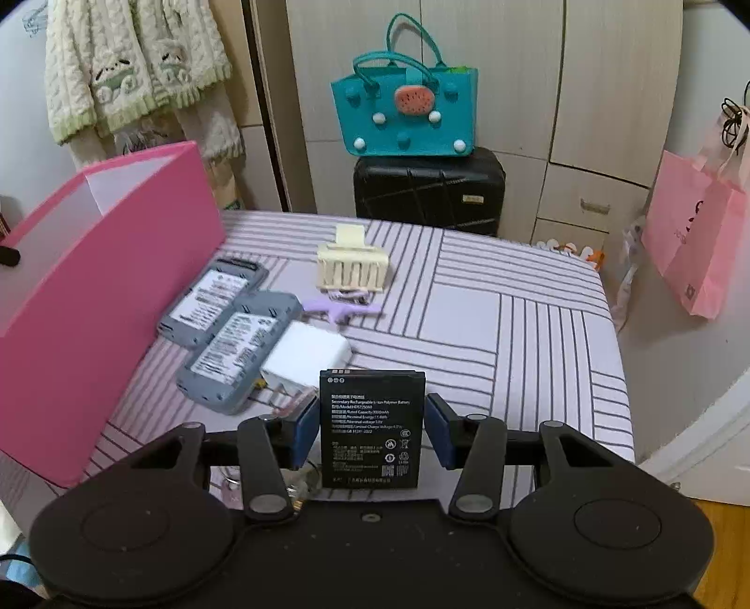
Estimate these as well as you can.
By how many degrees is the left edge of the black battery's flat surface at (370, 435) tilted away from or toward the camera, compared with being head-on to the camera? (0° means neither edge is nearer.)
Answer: 0°
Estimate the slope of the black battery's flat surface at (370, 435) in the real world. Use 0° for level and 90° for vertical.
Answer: 44°
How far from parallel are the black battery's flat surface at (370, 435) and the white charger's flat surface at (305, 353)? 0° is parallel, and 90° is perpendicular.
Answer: 44°
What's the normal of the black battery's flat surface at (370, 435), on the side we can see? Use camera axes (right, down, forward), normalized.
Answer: x=0.02, y=-0.01, z=-1.00
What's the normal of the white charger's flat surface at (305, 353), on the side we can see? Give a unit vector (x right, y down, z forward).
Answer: x=-0.05, y=-0.70, z=-0.72
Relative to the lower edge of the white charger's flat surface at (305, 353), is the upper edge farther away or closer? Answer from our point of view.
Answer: farther away
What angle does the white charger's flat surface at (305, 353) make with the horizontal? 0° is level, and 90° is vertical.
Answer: 1°
